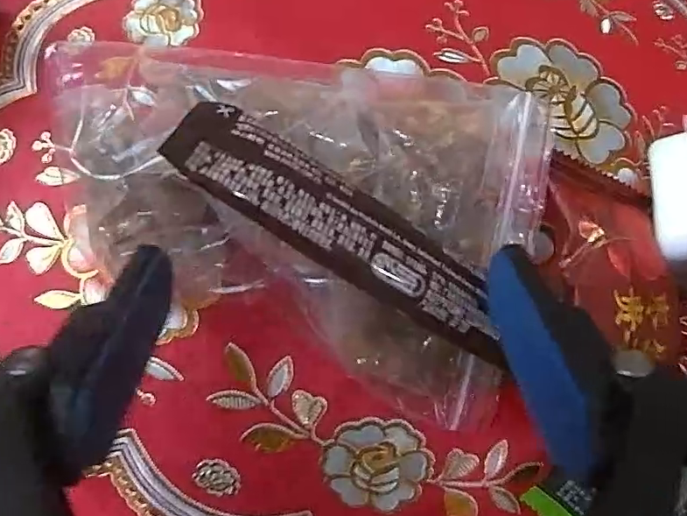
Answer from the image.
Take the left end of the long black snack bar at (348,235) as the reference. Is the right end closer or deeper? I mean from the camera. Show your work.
Ends: right (520,343); left (179,118)
Axis, left to right (right, down, forward): x=0.81, y=0.53, z=0.23
Result: deeper

